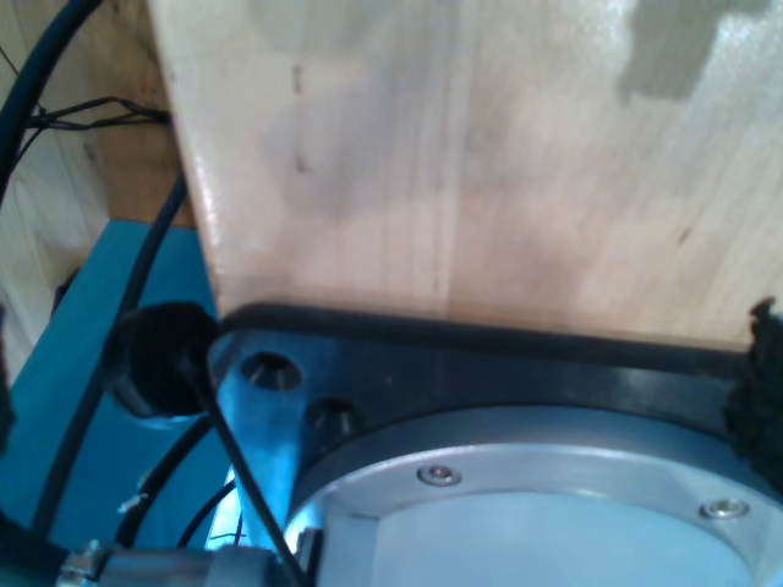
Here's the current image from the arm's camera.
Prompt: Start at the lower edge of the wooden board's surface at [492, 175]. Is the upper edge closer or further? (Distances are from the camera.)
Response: closer

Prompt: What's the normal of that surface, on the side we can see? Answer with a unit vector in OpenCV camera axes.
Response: (-0.12, 0.71, -0.70)

